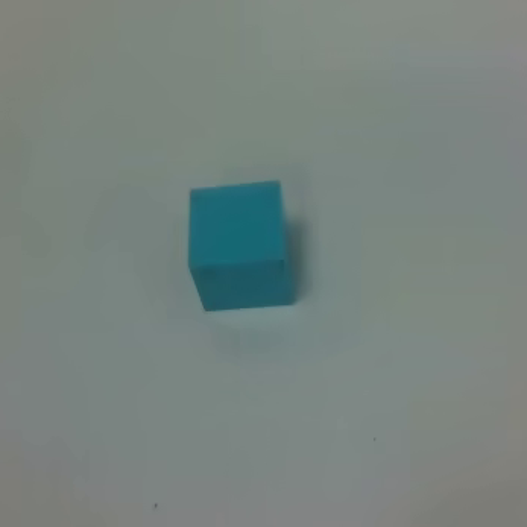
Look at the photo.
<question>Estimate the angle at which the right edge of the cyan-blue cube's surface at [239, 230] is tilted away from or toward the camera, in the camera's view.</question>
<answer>6° toward the camera</answer>
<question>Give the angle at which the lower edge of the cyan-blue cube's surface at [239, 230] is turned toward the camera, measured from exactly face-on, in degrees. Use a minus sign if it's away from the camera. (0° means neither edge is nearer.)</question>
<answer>34</answer>
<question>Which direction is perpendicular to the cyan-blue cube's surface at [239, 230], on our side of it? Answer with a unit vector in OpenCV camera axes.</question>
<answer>[-0.06, -0.53, -0.85]</answer>
